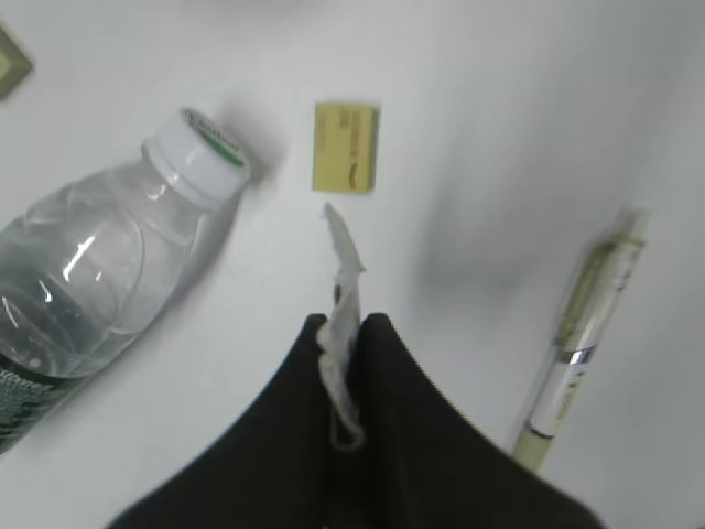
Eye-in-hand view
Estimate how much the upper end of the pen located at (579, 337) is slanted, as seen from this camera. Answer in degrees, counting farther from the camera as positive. -16
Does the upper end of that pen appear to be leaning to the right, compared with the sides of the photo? yep
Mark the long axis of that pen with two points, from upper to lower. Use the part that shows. (633, 208) and (525, 467)
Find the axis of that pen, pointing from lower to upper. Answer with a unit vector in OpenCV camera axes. (0.27, -0.92, -0.28)
